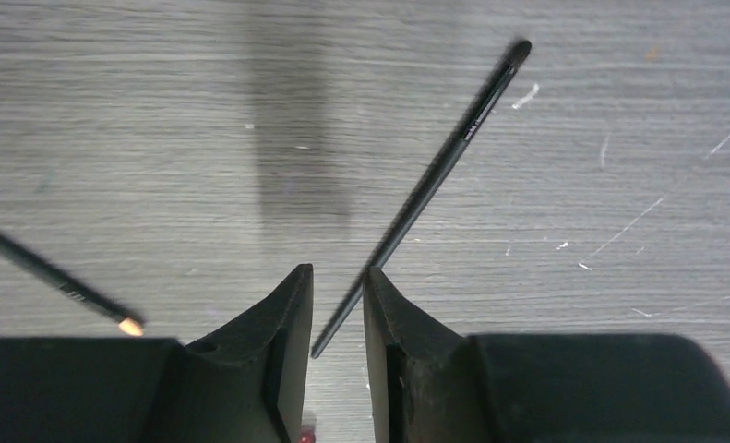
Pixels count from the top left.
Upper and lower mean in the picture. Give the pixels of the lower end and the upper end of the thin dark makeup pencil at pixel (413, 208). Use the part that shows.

(311, 356) and (527, 40)

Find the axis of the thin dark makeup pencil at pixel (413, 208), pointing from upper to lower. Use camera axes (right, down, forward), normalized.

x=-0.51, y=0.80, z=0.32

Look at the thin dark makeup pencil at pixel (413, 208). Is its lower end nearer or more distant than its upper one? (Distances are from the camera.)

more distant

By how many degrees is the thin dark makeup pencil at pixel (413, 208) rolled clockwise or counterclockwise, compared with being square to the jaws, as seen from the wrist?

32 degrees clockwise

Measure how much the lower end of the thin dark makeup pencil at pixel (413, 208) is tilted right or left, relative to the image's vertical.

34 degrees left

